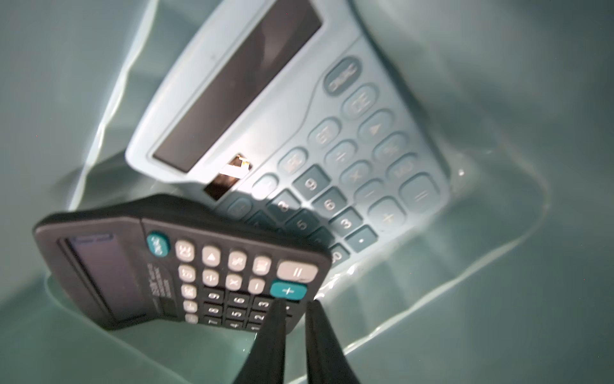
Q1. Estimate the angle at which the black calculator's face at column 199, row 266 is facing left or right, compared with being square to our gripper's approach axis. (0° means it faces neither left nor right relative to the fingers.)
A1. 2° right

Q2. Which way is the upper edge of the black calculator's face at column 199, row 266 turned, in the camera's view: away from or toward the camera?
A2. toward

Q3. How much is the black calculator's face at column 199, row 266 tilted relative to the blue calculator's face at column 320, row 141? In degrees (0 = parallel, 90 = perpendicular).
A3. 2°

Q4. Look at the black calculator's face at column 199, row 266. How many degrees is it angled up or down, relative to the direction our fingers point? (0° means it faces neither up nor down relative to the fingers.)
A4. 4° down

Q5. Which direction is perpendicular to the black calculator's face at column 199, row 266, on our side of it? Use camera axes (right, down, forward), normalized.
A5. x=0.06, y=0.53, z=-0.85

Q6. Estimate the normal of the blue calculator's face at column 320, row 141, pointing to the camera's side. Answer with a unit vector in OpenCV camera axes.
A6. x=0.05, y=0.50, z=-0.86

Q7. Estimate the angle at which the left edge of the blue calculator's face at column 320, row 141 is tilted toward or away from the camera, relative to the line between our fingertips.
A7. 1° toward

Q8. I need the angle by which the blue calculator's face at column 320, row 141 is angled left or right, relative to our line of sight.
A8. 6° right

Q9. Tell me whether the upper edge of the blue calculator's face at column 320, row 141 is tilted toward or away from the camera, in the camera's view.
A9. toward

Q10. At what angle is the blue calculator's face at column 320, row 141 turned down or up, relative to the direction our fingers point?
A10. 3° down

